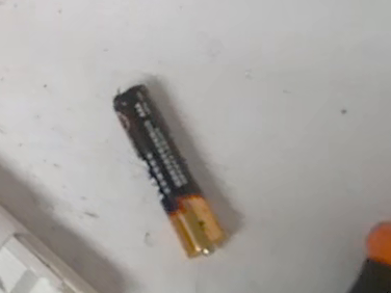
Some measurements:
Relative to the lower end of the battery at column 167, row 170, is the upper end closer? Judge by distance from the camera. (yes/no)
no
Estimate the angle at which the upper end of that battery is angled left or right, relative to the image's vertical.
left by 27 degrees
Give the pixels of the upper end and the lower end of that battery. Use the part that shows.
column 125, row 89 and column 210, row 252
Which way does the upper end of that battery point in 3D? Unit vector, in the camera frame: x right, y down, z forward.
(-0.48, -0.84, 0.25)
